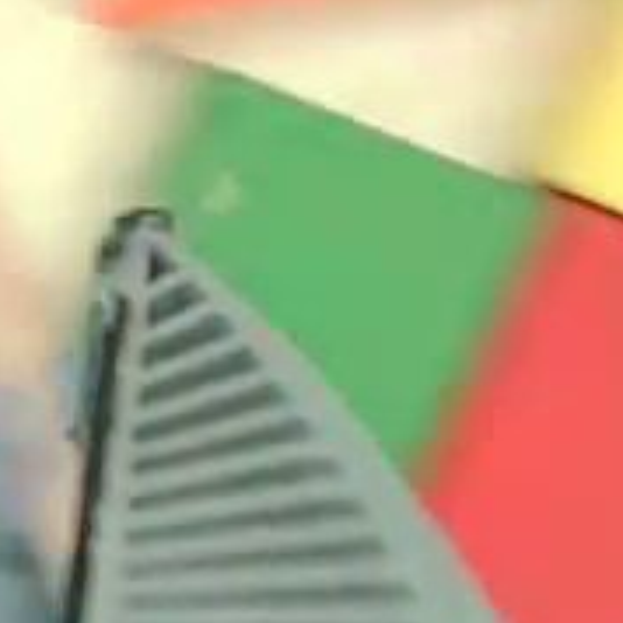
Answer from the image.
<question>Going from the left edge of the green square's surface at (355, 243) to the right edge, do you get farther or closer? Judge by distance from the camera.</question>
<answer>Farther.</answer>
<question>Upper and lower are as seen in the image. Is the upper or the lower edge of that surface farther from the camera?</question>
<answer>The lower edge.</answer>
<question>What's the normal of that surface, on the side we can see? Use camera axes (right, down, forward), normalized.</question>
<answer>[0.19, 0.27, -0.94]</answer>
